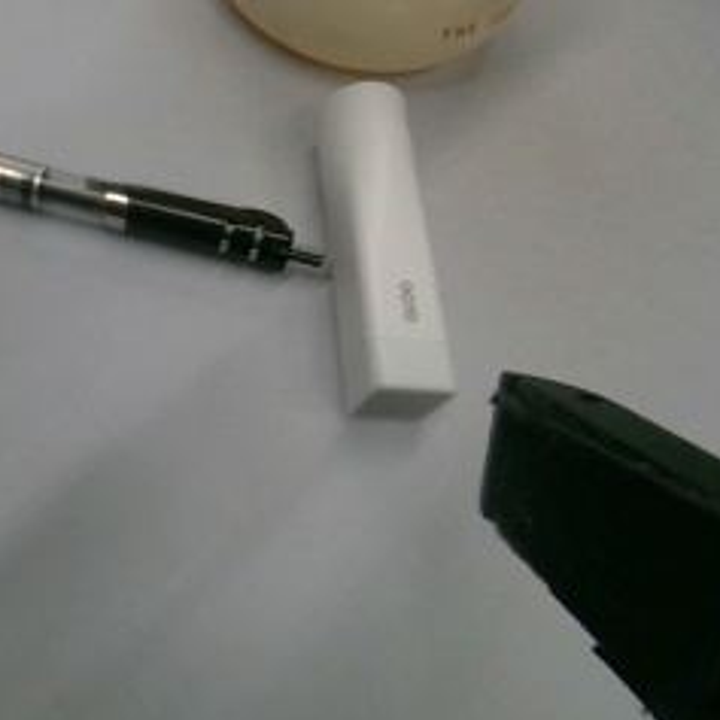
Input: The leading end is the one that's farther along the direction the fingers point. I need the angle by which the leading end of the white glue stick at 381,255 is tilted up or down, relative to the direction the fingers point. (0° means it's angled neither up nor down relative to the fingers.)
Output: 49 deg up
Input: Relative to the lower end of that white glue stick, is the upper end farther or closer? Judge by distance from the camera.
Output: farther
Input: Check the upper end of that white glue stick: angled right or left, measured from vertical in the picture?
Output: left
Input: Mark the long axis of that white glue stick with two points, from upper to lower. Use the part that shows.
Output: 355,84 and 404,418
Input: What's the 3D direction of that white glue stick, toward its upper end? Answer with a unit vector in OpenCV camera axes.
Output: (-0.10, -0.91, 0.39)
